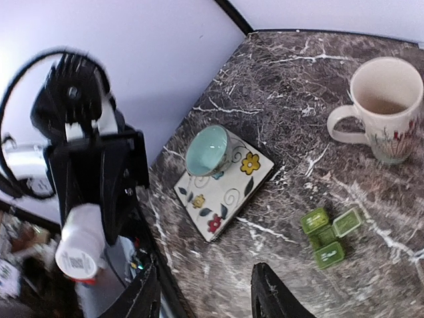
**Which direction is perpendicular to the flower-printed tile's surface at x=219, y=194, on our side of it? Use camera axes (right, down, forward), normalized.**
(-0.63, -0.45, -0.63)

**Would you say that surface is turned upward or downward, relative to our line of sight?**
upward

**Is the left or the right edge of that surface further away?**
the left edge

